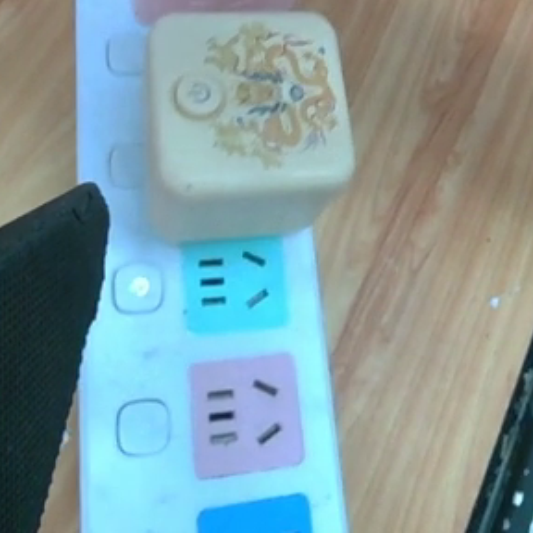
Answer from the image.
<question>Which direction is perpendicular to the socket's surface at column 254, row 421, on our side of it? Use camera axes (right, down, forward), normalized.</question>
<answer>[0.14, -0.21, -0.97]</answer>
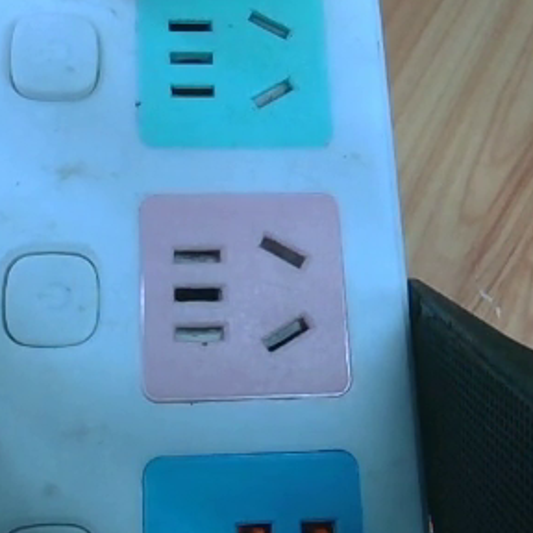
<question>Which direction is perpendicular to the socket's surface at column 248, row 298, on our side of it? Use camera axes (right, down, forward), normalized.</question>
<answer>[0.17, -0.18, -0.97]</answer>
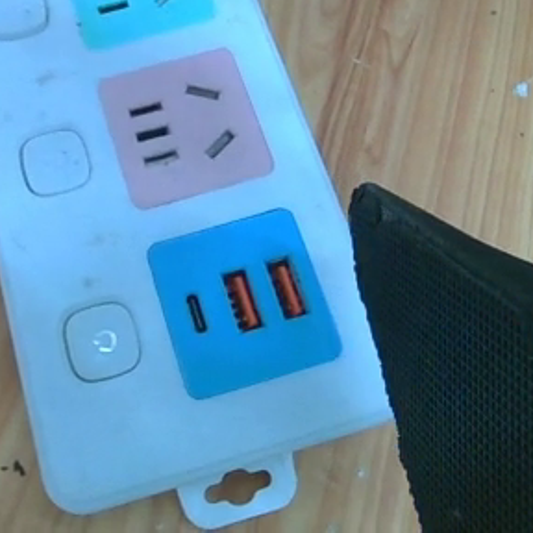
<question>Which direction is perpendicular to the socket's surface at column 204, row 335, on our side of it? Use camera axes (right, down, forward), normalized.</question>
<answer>[0.14, -0.20, -0.97]</answer>
